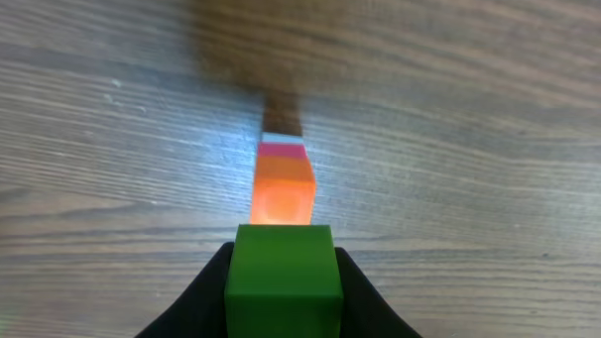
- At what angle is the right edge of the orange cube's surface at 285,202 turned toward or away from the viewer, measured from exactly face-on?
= 0°.
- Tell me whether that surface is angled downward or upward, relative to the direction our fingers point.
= Upward.
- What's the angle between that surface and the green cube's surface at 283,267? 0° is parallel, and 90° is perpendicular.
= 73°.
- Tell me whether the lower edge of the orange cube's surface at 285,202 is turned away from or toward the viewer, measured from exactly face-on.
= Away from the viewer.
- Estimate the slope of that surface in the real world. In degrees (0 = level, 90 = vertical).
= 8°.
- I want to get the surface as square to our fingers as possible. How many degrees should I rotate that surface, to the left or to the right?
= Turn it to the left by 4°.
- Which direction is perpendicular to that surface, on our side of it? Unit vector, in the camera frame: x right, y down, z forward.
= [0.05, 0.28, -0.96]
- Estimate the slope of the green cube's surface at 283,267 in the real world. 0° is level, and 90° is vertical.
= 80°.
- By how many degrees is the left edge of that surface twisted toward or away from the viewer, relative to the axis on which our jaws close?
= Toward the viewer by 6°.
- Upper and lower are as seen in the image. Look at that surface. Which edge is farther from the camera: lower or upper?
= The upper edge.
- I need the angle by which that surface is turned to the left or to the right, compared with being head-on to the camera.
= To the right by 5°.
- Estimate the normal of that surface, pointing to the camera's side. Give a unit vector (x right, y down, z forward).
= [0.09, -0.84, -0.54]
